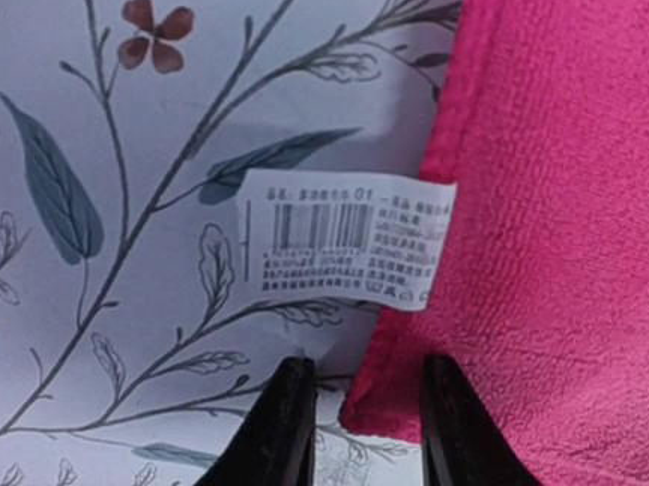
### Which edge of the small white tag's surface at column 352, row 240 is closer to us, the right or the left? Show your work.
Normal (right, down, forward): [-0.26, 0.46, -0.85]
Result: The right edge

